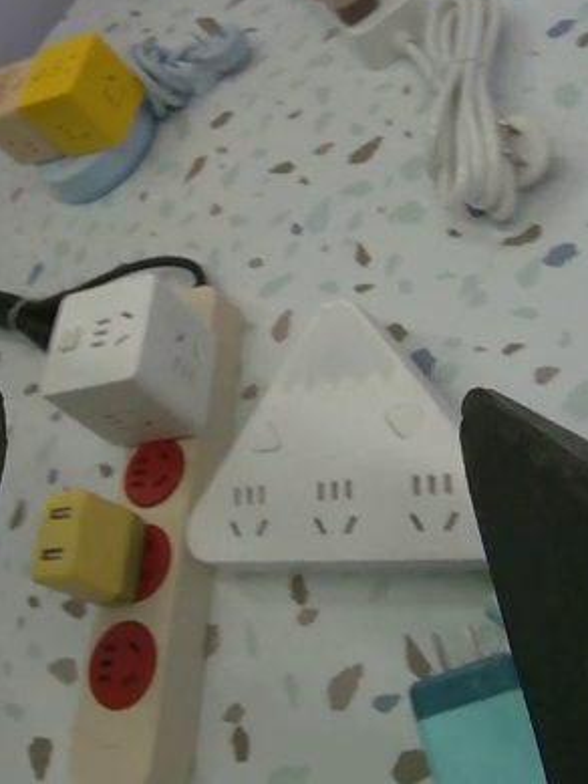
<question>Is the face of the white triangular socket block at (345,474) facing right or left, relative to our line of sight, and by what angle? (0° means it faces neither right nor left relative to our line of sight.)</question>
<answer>25 degrees left</answer>
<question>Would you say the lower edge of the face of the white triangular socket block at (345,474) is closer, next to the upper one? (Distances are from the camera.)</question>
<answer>yep</answer>
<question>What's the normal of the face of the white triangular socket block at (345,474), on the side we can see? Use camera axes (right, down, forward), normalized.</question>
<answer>x=-0.47, y=-0.26, z=-0.84</answer>
